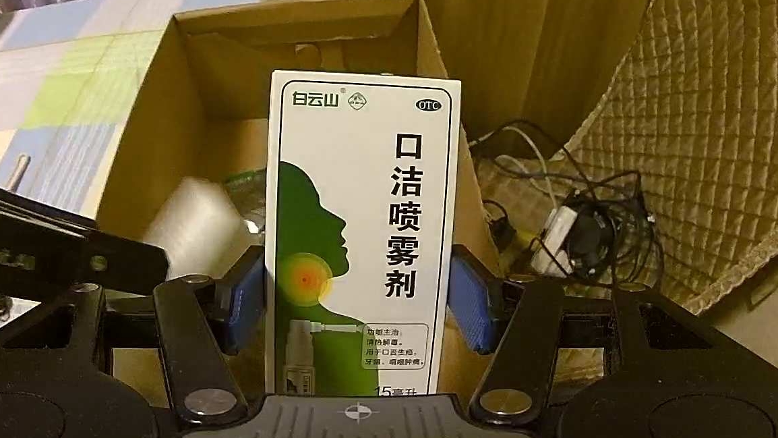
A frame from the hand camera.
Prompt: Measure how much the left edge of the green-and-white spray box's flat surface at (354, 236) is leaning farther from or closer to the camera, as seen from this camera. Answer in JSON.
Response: {"direction": "closer", "degrees": 2}

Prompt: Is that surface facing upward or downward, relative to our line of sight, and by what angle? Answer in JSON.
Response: {"direction": "down", "degrees": 10}

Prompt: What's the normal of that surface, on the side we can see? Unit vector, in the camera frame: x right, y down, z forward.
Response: [0.11, 0.14, -0.98]

